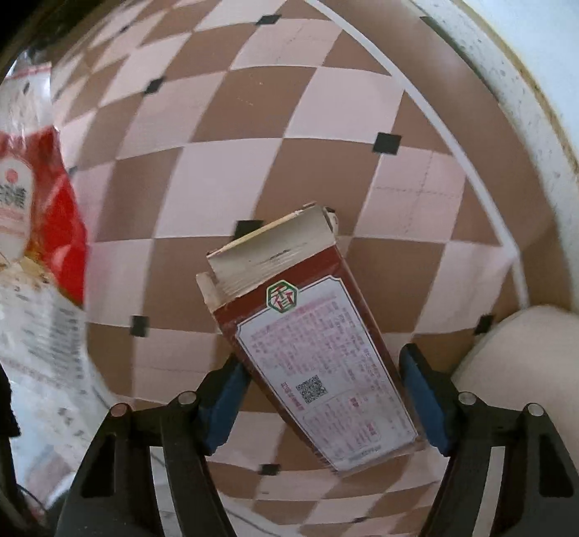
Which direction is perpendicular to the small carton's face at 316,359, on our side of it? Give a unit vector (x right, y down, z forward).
x=-0.02, y=0.10, z=-1.00
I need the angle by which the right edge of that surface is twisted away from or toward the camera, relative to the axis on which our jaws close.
7° away
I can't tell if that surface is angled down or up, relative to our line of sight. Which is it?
down
